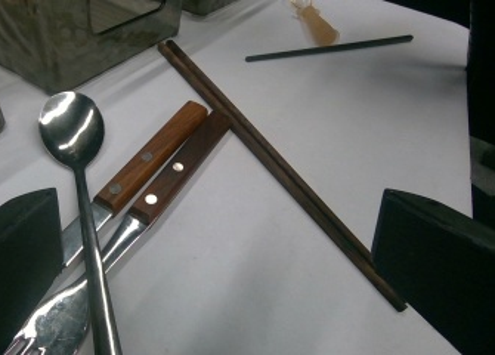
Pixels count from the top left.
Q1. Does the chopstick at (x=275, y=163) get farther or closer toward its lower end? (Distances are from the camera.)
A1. Closer.

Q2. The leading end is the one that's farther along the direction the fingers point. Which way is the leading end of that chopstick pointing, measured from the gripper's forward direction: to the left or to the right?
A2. To the left.

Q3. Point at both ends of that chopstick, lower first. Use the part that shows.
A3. (x=405, y=307) and (x=163, y=40)

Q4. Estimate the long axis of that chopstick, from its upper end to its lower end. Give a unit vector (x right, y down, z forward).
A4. (0.56, 0.71, -0.43)

